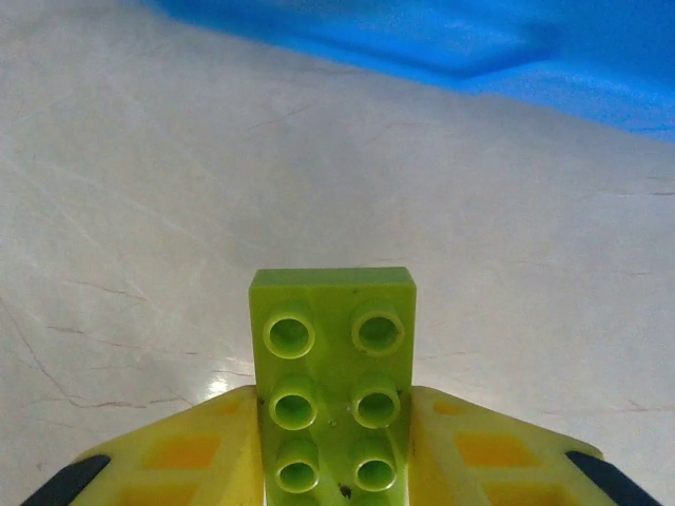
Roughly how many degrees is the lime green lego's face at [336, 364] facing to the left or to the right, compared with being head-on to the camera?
to the right by 2 degrees

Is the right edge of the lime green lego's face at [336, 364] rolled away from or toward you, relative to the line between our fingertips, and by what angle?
away from me by 1 degree

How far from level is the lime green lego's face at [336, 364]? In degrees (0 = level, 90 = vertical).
4 degrees

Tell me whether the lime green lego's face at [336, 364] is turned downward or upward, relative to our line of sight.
downward

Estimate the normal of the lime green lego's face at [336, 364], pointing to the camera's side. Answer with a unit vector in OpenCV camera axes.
(0.03, 0.21, -0.98)

